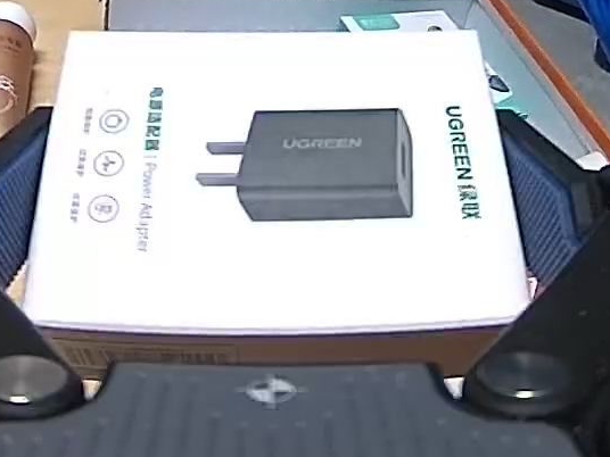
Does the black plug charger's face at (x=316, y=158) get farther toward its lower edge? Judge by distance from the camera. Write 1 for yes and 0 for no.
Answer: 0
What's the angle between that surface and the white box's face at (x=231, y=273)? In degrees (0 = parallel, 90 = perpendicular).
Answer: 6 degrees
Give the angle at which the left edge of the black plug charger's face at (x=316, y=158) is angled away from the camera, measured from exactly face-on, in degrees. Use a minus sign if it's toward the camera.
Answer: 3
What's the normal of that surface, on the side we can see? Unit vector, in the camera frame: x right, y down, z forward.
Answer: x=-0.05, y=-0.59, z=-0.81
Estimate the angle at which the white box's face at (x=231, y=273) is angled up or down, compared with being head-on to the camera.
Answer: 28 degrees up
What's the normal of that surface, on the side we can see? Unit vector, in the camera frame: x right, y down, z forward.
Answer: x=0.01, y=-0.51, z=-0.86
